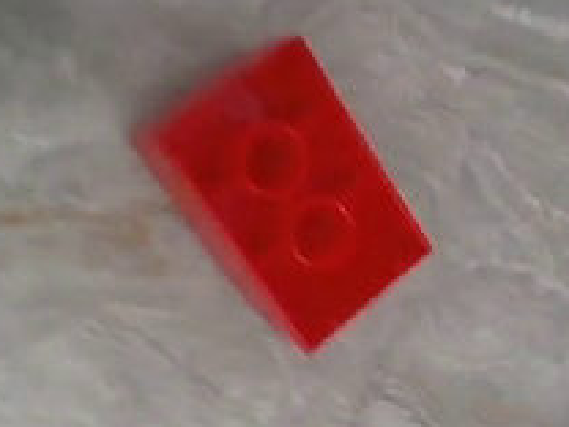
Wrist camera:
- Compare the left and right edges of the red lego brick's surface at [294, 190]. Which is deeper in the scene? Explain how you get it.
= Normal (right, down, forward): [0.34, 0.05, -0.94]
Result: The right edge
